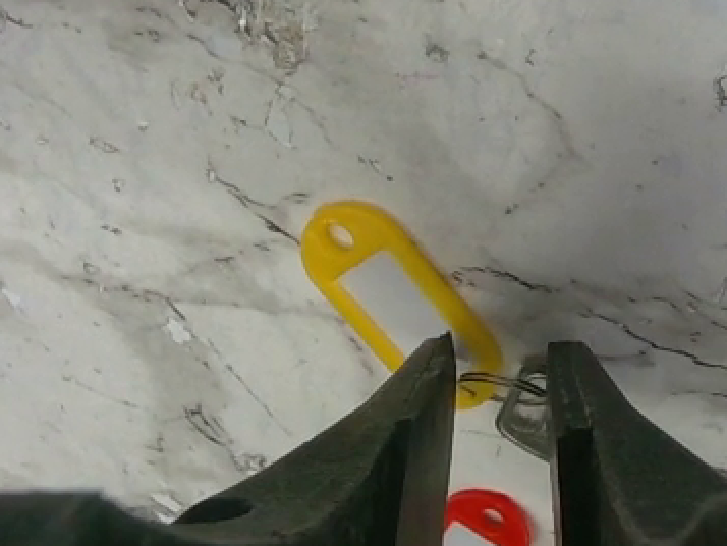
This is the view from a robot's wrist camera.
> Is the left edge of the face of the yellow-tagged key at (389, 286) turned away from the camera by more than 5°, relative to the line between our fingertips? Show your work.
Normal (right, down, forward): (-0.40, 0.55, -0.73)
Line between the fingertips: (0.98, 0.00, -0.19)
Result: yep
